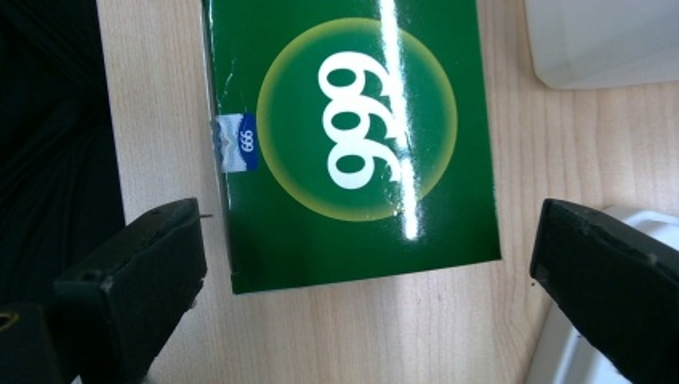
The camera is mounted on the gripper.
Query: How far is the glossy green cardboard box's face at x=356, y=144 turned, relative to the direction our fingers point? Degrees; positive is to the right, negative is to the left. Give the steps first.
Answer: Normal (right, down, forward): x=0.07, y=0.02, z=-1.00
Fingers: x=-0.01, y=-0.31, z=0.95
Result: 4
